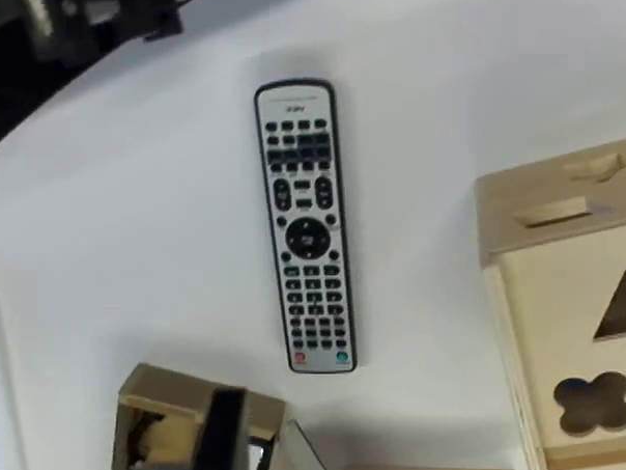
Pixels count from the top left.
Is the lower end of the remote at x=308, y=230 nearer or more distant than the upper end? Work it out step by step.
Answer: Ends: lower x=324, y=374; upper x=292, y=79
Axis, upper to lower (right, down, forward): x=0.10, y=0.94, z=0.34
Result: more distant
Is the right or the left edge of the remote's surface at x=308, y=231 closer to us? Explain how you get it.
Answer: Normal (right, down, forward): x=-0.15, y=0.35, z=-0.92
Result: right
